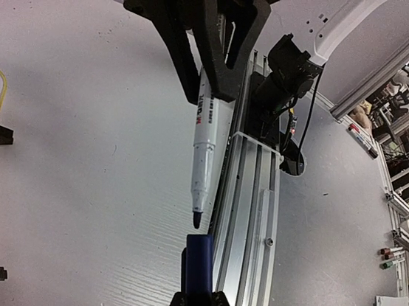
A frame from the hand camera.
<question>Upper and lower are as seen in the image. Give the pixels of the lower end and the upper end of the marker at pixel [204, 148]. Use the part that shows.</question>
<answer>[197, 228] and [210, 69]</answer>
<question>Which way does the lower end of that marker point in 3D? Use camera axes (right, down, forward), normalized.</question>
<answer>(-0.08, 0.96, -0.26)</answer>
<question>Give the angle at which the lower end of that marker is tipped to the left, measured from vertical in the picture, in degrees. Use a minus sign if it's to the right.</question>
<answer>5</answer>
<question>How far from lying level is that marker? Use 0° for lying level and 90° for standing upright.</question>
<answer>20°</answer>
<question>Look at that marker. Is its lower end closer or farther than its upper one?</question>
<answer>closer</answer>
